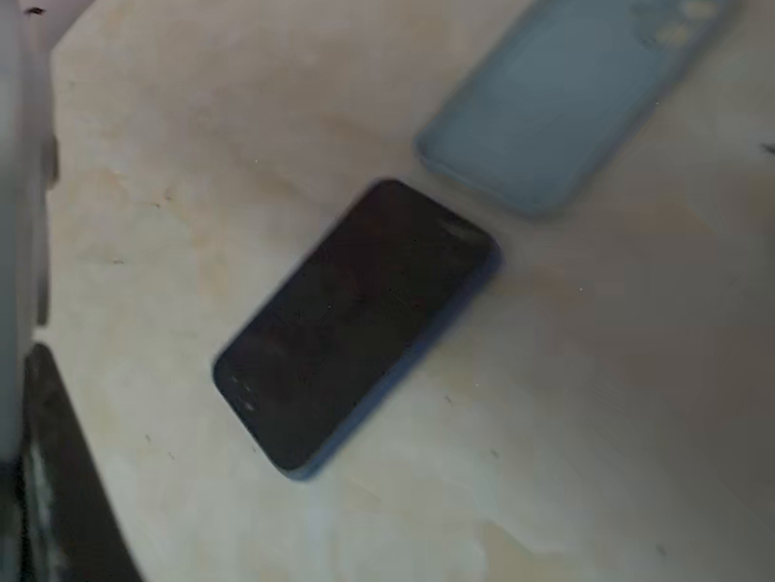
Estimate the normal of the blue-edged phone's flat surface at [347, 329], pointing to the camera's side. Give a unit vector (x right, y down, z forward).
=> (-0.37, -0.45, -0.81)
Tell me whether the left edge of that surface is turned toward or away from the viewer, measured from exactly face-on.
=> Away from the viewer
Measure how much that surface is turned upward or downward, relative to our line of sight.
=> 27° upward
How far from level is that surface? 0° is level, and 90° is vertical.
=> 3°
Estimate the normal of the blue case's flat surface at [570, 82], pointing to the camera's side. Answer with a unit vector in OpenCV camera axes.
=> (-0.34, -0.46, -0.82)
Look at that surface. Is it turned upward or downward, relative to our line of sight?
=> Upward
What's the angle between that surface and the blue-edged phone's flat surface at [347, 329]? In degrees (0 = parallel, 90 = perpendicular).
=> 2°
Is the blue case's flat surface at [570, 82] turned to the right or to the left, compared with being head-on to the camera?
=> To the left
